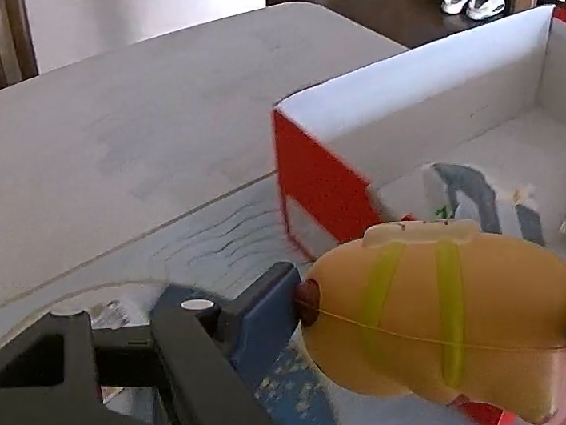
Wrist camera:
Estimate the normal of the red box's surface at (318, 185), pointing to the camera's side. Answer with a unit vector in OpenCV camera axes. (-0.83, 0.42, -0.36)
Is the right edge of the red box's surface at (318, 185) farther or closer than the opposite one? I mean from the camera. closer
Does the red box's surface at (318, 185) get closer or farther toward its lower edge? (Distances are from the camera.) farther
